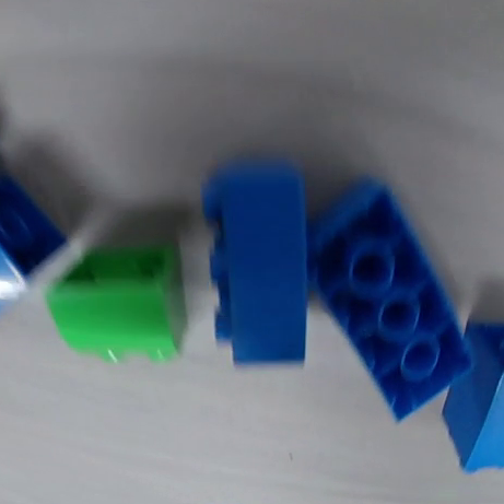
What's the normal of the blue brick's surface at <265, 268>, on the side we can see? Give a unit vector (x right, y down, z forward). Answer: [0.04, 0.28, -0.96]
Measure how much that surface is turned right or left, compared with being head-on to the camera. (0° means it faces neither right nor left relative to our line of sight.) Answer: Right by 4 degrees
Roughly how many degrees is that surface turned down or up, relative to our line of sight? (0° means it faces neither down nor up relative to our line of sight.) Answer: Down by 18 degrees
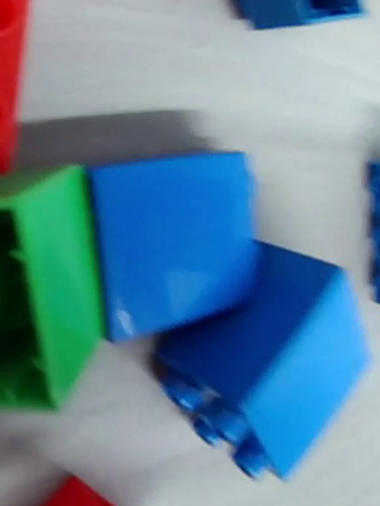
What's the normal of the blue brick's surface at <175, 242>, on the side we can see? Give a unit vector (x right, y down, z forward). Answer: [0.63, 0.15, -0.76]
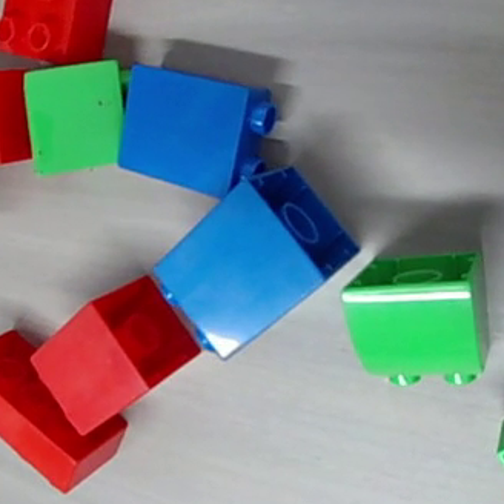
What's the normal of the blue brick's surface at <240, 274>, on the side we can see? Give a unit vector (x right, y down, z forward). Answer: [-0.43, 0.21, -0.88]
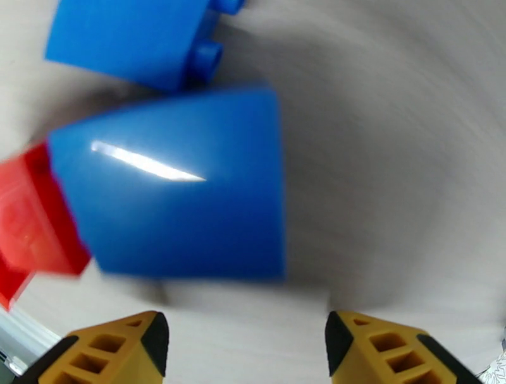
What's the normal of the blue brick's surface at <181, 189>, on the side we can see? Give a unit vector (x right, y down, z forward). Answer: [-0.06, 0.44, -0.90]
